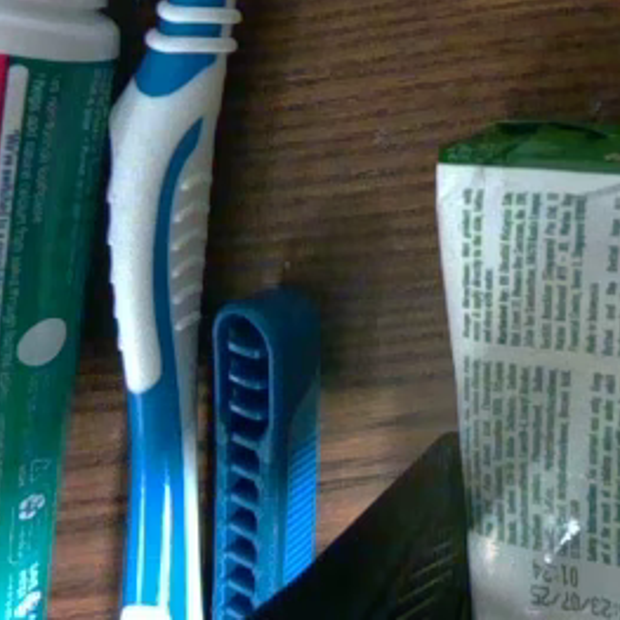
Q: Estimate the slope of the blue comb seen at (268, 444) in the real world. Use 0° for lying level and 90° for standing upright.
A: 3 degrees
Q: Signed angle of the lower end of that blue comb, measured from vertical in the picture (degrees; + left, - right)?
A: 2
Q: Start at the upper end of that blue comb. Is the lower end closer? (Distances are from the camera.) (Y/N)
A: N
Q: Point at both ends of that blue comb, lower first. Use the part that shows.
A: (262, 615) and (274, 291)
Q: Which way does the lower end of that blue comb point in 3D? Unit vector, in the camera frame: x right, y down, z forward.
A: [-0.02, 0.92, 0.40]
